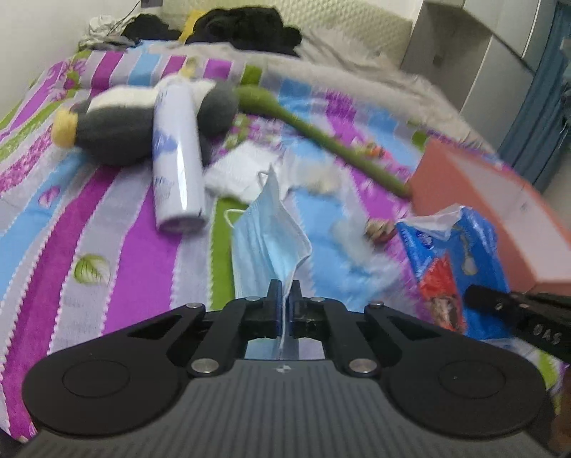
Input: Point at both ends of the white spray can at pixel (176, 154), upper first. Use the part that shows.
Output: (177, 75) and (182, 233)
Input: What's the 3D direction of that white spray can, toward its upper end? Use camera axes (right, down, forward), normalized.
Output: x=-0.23, y=-0.93, z=0.29
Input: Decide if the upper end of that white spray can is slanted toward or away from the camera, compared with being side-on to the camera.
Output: Away
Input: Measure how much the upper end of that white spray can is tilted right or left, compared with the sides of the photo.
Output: Left by 2 degrees
